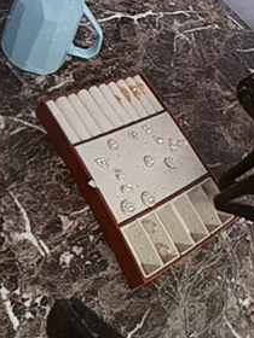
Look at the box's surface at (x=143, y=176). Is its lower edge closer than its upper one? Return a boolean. true
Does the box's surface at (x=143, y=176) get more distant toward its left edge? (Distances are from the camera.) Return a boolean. false
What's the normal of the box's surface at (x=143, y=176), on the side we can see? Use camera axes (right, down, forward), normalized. [0.47, -0.49, -0.74]
